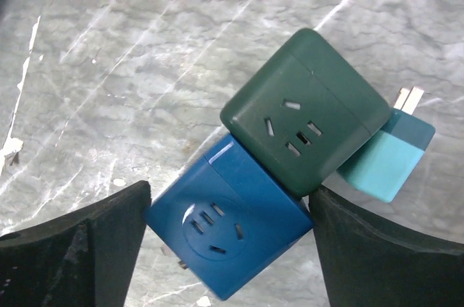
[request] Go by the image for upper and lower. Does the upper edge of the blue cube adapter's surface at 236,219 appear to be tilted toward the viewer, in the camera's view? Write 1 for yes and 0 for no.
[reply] 1
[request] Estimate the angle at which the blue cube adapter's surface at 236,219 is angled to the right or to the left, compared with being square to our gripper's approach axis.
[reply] left by 4°
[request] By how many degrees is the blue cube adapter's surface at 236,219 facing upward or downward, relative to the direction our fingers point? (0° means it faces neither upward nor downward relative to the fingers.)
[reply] up by 44°
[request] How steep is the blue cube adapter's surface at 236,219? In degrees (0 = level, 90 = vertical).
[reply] 3°
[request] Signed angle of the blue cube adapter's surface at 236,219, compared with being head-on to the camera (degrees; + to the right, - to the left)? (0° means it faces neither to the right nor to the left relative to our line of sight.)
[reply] -4
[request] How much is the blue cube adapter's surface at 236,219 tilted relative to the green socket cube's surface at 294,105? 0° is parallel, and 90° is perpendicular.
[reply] 2°
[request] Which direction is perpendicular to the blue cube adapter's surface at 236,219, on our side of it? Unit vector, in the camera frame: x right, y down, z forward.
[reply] x=-0.08, y=0.11, z=-0.99
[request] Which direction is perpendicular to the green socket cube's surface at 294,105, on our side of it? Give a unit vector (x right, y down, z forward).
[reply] x=-0.09, y=0.13, z=-0.99
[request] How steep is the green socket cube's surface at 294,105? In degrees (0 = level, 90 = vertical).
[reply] 2°
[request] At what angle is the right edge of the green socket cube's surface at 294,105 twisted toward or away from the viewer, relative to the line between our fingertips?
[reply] toward by 3°
